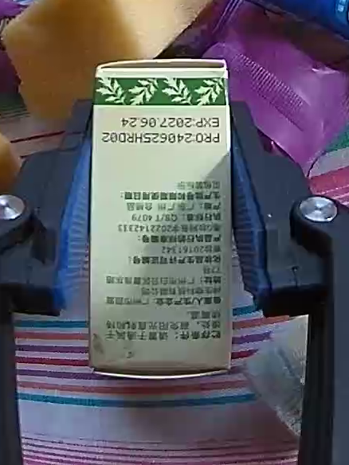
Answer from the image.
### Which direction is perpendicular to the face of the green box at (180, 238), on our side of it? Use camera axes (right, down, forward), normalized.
[-0.03, 0.01, -1.00]

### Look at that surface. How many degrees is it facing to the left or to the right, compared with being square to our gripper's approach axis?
5° left

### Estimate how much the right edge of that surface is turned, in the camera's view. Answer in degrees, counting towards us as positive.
1

